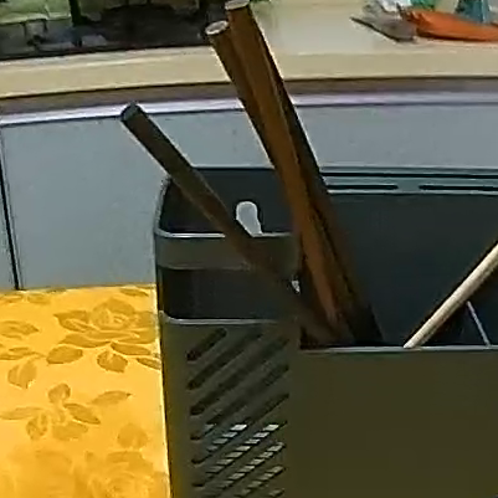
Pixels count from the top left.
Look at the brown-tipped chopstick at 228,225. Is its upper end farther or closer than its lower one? closer
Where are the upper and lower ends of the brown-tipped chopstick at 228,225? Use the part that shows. 123,109 and 330,344
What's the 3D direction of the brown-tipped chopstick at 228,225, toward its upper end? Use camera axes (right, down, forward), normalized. x=-0.53, y=-0.61, z=-0.59
